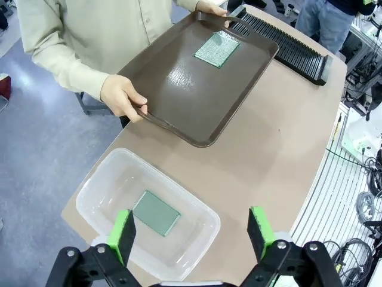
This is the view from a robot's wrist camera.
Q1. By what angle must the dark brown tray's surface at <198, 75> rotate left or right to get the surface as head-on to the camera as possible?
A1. 0 degrees

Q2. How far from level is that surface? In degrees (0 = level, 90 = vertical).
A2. 5 degrees

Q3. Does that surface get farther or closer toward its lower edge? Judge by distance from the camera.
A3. closer

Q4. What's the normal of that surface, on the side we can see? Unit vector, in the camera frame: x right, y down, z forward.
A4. (-0.03, -0.36, -0.93)

